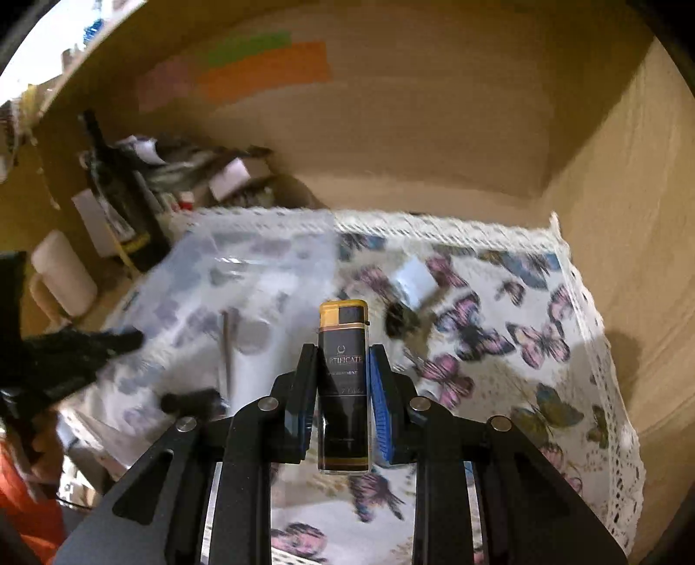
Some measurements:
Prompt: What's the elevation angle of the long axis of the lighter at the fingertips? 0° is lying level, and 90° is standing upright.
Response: 22°

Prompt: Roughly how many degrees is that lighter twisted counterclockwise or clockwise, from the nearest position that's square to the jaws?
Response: 2° counterclockwise

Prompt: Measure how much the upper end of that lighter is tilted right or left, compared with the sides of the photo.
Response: 2° left

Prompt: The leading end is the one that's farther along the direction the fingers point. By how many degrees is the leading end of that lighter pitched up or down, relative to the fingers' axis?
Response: 53° up

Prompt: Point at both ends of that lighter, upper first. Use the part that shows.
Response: (341, 300) and (346, 474)

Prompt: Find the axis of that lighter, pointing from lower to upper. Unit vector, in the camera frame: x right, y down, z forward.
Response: x=-0.04, y=-0.92, z=0.39

